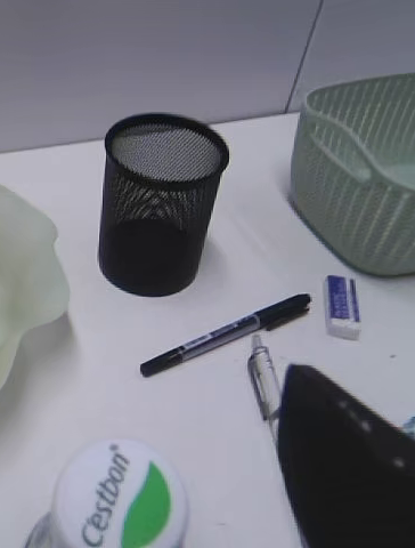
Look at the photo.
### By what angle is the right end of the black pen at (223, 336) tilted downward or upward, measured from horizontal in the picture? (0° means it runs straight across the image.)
up by 22 degrees

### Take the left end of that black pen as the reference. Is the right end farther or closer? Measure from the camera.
farther

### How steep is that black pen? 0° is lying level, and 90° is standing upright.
0 degrees

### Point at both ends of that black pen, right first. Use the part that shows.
(311, 300) and (140, 370)

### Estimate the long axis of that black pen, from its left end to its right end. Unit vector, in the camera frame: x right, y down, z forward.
x=0.80, y=-0.29, z=0.52

